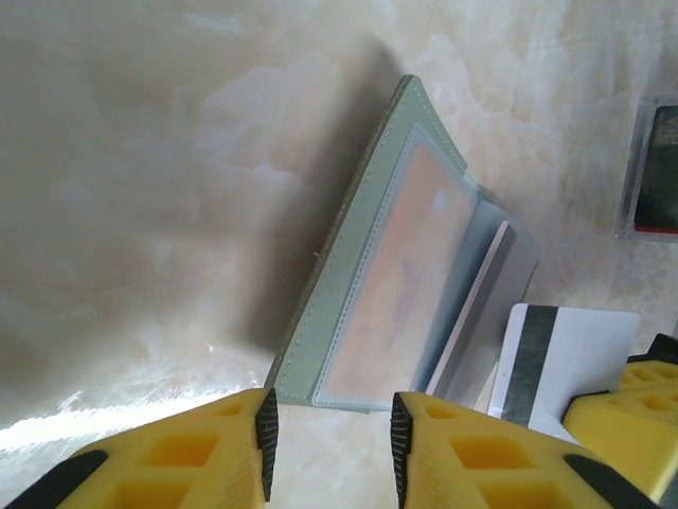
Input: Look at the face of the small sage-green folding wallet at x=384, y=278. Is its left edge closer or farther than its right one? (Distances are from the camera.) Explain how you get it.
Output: Normal (right, down, forward): x=0.71, y=0.20, z=-0.67
Result: closer
